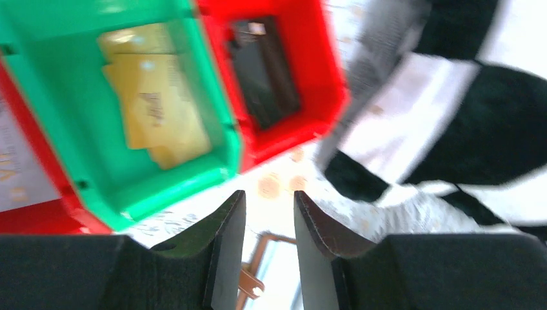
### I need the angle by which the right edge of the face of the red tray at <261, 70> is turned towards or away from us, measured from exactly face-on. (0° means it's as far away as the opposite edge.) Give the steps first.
Normal (right, down, forward): (0.46, 0.10, -0.88)
Result: 25 degrees away.

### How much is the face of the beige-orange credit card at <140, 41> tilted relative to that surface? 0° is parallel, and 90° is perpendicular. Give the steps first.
Normal (right, down, forward): (0.42, 0.11, -0.90)
Other normal: (0.46, 0.10, -0.88)
Result: 2 degrees.

